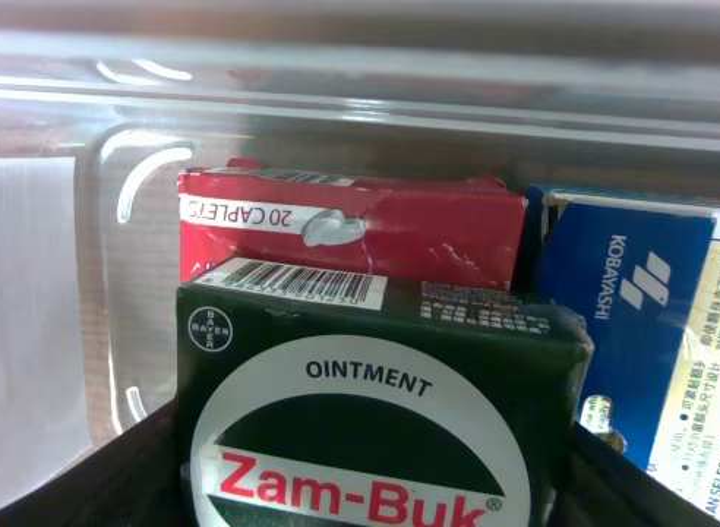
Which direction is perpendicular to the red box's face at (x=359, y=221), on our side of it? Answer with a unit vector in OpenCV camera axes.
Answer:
x=-0.09, y=0.15, z=-0.98
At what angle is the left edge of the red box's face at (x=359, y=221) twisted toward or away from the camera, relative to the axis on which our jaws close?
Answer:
away by 5 deg
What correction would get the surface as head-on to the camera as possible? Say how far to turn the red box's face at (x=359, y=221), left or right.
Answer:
turn it right by 5 deg
